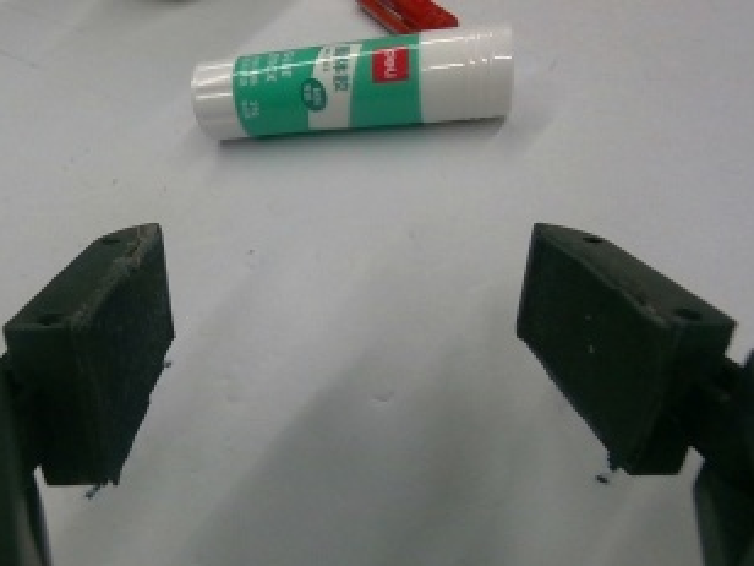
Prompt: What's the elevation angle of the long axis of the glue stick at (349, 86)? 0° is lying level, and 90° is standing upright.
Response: 1°

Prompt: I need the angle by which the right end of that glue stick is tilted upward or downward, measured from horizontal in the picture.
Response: 8° up

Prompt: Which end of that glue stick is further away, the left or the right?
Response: left

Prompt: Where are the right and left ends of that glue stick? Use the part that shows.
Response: (513, 64) and (195, 108)

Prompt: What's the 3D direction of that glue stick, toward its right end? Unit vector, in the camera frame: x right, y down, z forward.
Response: (0.99, -0.05, -0.13)

